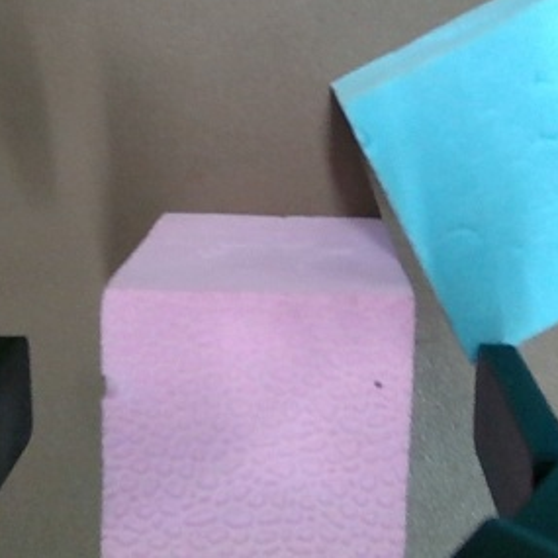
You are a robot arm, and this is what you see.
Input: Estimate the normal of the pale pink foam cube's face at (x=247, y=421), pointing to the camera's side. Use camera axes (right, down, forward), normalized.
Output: x=-0.02, y=0.31, z=-0.95
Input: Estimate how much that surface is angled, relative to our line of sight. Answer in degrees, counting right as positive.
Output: -3
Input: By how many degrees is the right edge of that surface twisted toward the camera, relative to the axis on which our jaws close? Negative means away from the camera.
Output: -1
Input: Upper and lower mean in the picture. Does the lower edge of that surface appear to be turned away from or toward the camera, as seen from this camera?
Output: Away from the camera.
